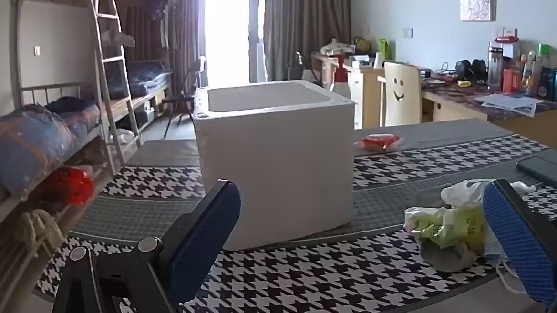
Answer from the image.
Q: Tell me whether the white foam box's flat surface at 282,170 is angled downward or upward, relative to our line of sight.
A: Downward.
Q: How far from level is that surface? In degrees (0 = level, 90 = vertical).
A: 89 degrees.
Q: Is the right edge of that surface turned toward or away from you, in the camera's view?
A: Away from me.
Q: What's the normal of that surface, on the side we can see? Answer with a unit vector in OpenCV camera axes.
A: [0.27, 0.37, -0.89]
